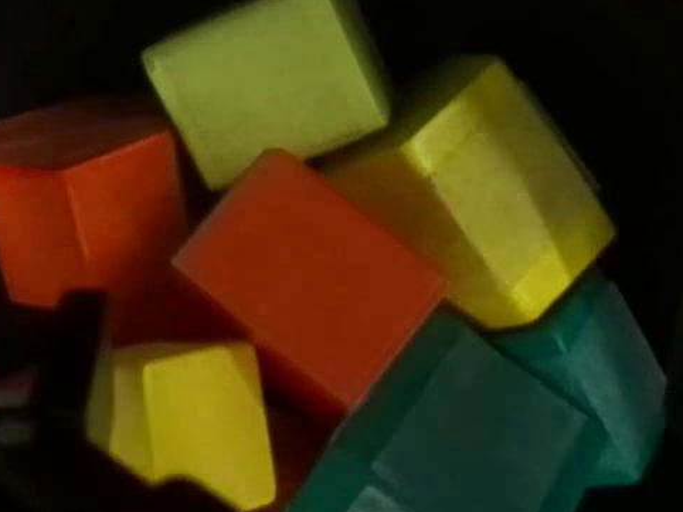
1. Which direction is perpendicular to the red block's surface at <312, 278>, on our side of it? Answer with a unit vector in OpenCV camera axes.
[0.21, -0.13, -0.97]
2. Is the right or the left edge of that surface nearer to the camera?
left
